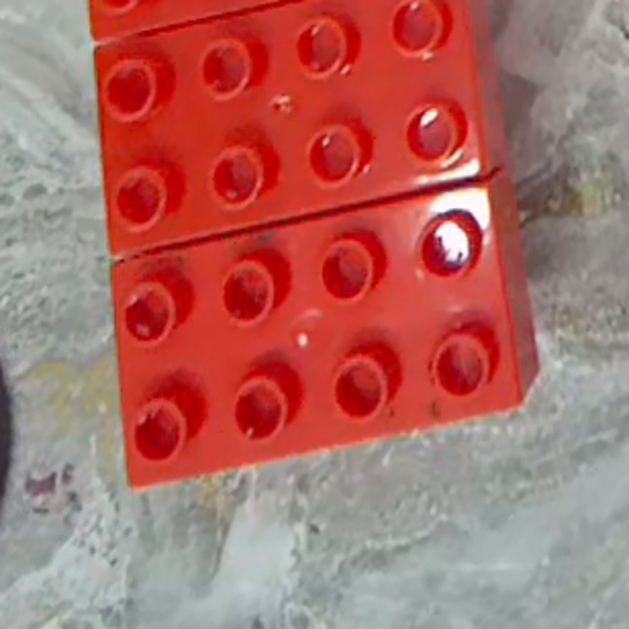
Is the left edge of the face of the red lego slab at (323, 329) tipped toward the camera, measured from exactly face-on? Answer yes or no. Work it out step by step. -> Normal (right, down, forward): (-0.28, 0.19, -0.94)
Result: No.
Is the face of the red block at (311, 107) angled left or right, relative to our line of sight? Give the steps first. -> Normal (right, down, forward): (-0.29, 0.19, -0.94)
Result: Left.
